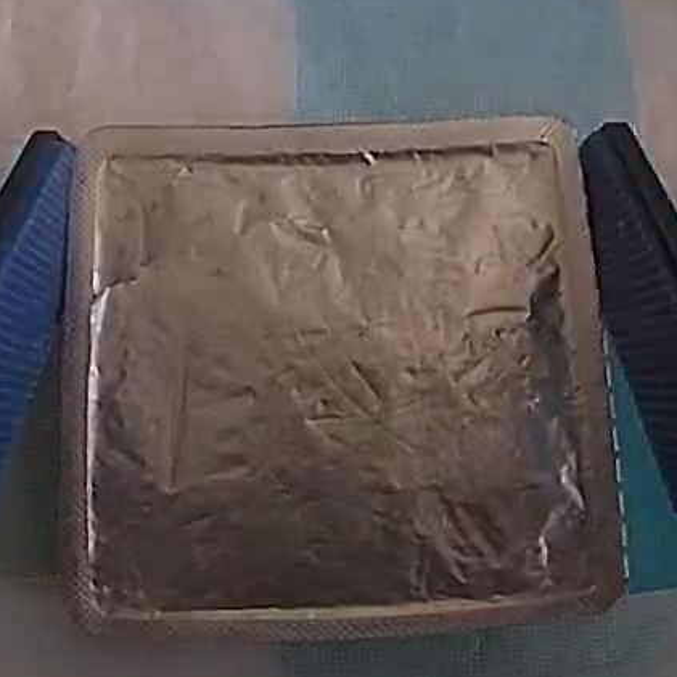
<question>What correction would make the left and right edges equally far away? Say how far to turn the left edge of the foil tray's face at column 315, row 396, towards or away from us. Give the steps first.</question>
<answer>Normal (right, down, forward): (0.04, -0.20, -0.98)
Result: turn it away from us by 1 degree</answer>
